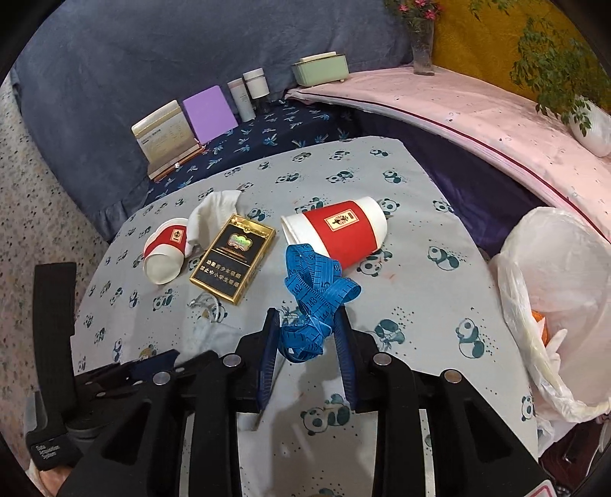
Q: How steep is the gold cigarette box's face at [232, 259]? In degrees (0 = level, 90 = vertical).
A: 24°
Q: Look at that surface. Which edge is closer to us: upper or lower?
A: The lower edge
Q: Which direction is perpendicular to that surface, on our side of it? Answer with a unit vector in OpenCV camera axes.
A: (0.11, -0.51, -0.85)
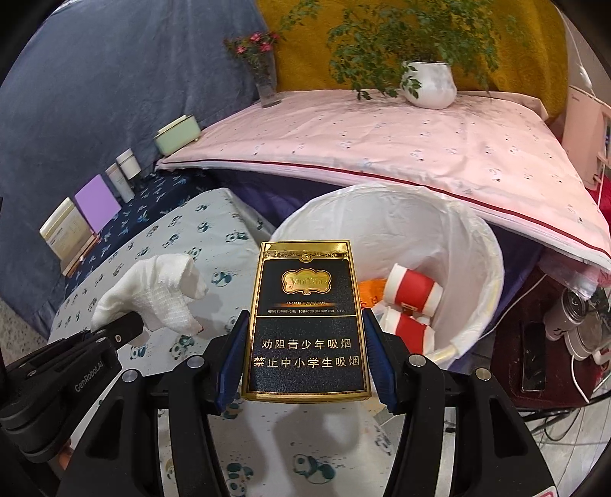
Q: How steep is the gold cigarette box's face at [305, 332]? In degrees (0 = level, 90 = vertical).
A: 14°
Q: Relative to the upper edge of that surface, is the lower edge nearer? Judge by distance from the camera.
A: Yes
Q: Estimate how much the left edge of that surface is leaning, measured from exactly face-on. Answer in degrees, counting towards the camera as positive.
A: -2
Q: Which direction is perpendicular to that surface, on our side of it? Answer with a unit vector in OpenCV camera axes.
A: (-0.04, -0.67, -0.74)
